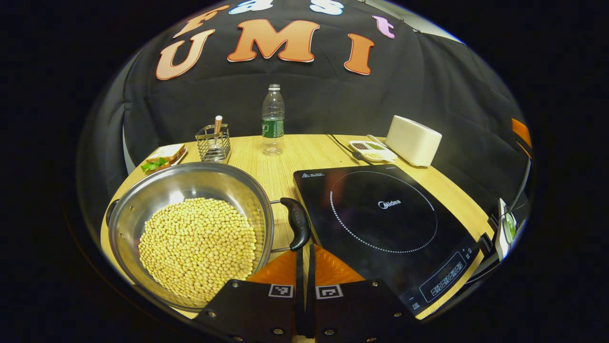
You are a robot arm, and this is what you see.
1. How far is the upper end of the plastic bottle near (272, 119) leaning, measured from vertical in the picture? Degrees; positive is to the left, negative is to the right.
-2
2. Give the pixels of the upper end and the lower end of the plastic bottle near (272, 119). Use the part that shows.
(274, 84) and (272, 155)
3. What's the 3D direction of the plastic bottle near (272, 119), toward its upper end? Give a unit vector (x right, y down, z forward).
[0.06, -0.91, -0.41]
